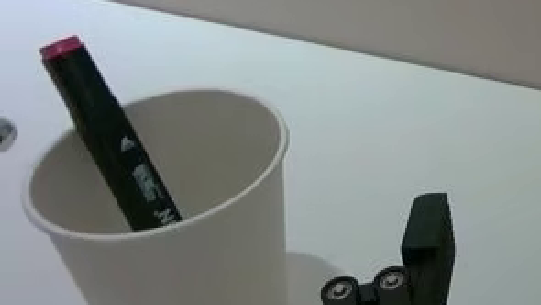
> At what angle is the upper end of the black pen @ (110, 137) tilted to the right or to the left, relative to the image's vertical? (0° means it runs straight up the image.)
30 deg left
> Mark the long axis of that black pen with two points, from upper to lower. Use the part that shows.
(55, 42) and (163, 230)
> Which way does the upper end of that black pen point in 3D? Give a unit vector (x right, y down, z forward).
(-0.48, -0.87, -0.12)
